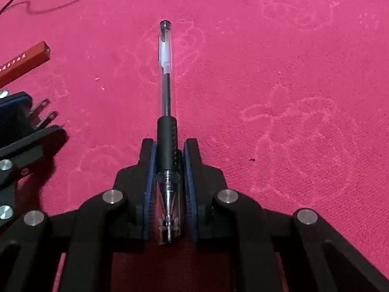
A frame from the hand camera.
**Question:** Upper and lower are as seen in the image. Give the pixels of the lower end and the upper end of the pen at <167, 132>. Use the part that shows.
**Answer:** <170, 243> and <164, 20>

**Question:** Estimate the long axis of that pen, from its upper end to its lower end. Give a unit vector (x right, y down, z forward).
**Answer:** [0.08, 0.88, -0.46]

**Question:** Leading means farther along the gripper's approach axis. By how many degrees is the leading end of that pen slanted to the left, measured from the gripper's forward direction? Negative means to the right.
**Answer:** 2

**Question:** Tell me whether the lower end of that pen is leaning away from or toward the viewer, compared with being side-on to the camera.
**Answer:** Toward the viewer.

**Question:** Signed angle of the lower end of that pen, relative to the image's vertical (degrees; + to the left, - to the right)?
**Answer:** -2

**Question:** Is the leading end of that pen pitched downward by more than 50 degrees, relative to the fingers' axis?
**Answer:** No.

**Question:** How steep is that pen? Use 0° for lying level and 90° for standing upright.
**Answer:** 3 degrees.

